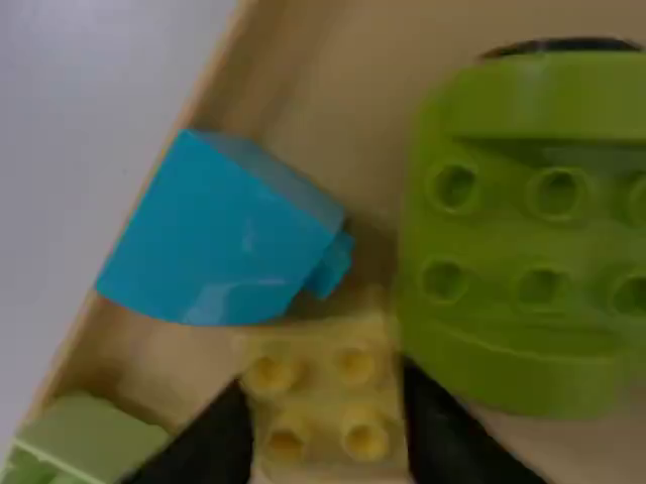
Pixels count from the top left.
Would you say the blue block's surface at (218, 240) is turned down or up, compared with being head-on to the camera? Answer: Down
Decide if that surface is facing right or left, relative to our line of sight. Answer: Left
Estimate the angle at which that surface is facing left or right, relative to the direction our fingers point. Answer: 3 deg left
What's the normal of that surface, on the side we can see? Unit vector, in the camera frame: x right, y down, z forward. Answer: x=-0.08, y=0.19, z=-0.98
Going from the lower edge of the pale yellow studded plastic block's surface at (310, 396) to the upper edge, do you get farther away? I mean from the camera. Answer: No
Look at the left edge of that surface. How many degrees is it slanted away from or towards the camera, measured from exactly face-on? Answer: 2 deg away
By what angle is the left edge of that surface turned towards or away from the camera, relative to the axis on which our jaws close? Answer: 1 deg towards
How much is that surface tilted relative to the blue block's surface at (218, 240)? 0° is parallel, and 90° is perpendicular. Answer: 7 deg
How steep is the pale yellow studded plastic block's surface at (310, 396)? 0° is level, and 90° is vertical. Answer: 8 deg
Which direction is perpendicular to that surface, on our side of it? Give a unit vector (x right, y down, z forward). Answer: x=-0.01, y=0.10, z=-0.99
